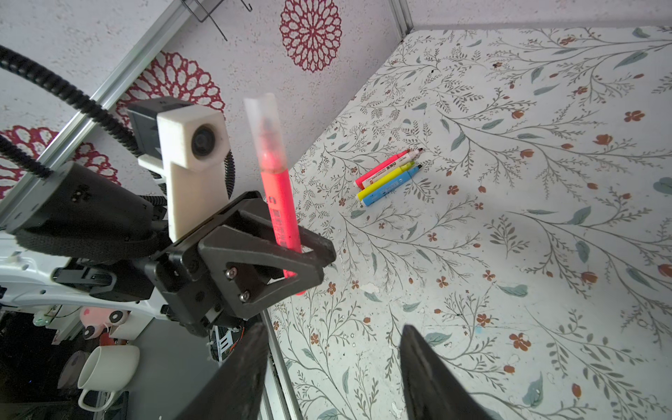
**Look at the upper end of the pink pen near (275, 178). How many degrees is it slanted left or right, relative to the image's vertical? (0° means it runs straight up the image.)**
Left by 11 degrees.

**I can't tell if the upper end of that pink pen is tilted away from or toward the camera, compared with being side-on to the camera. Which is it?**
Toward.

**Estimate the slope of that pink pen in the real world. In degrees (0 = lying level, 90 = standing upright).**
53 degrees.

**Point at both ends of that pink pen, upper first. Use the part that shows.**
(259, 94) and (290, 255)

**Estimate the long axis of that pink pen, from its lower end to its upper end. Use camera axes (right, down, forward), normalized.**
(-0.07, -0.86, -0.50)

